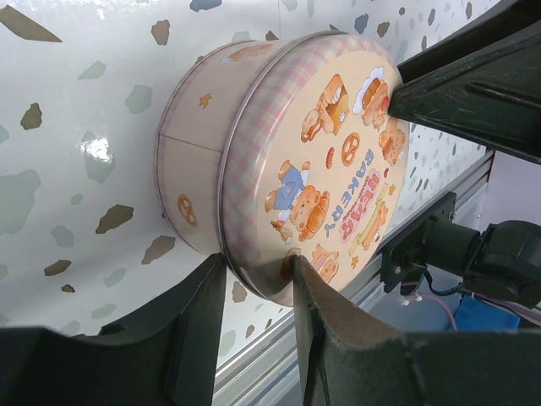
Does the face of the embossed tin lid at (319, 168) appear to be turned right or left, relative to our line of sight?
right

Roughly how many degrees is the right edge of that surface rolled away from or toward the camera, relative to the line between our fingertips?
44° away

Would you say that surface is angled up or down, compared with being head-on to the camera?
down

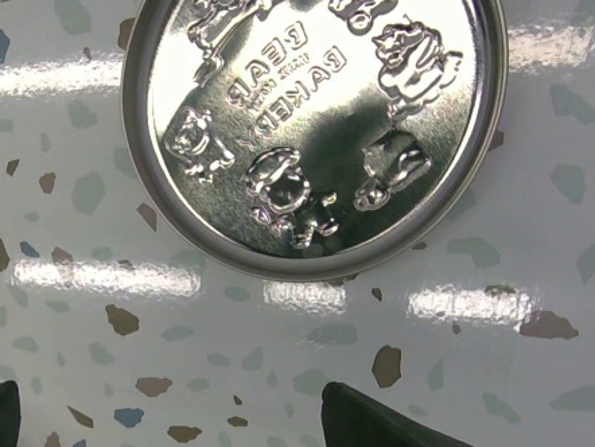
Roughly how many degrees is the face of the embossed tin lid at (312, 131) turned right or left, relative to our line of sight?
6° left

